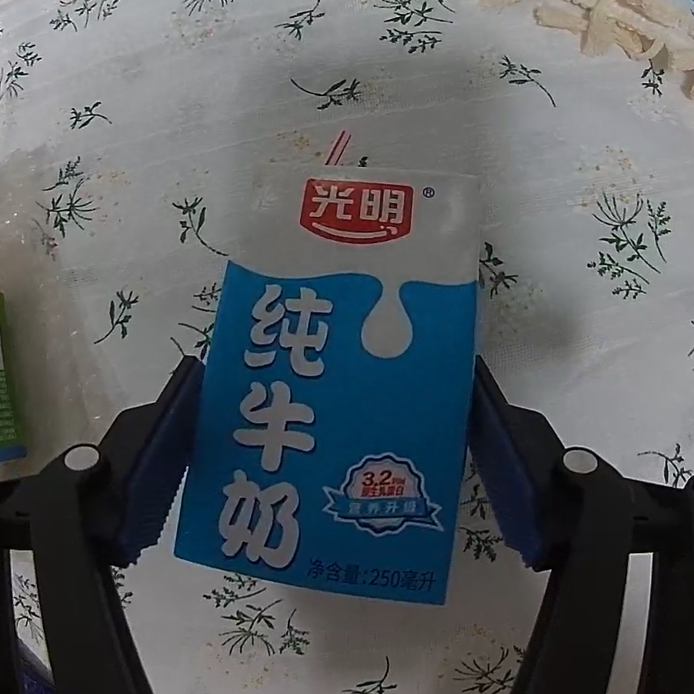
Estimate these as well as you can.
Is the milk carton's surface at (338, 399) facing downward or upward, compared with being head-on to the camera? up
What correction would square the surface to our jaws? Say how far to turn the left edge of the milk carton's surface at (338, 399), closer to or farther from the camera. turn it closer to the camera by 6°
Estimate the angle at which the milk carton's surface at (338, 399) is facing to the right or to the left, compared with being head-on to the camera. left by 5°
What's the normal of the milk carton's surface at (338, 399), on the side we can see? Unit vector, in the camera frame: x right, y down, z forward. (-0.08, -0.27, -0.96)
